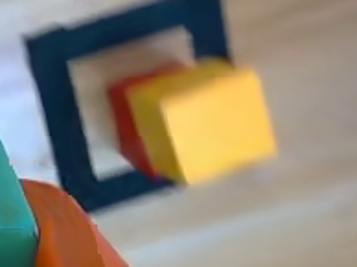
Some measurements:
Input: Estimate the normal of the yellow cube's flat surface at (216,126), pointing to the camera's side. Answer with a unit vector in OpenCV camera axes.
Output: [0.41, 0.23, -0.88]
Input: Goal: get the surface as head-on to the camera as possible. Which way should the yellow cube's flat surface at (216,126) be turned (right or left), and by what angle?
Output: turn it left by 27 degrees
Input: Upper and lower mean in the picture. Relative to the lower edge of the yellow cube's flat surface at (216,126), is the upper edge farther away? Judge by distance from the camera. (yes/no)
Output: no
